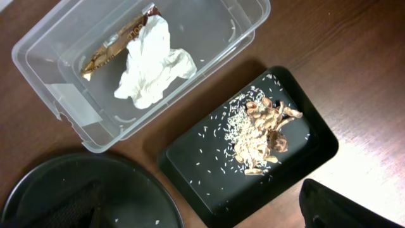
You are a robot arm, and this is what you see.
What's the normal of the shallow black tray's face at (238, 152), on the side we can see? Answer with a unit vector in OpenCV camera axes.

[-0.04, 0.09, -0.99]

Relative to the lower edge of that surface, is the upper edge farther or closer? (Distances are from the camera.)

Closer.

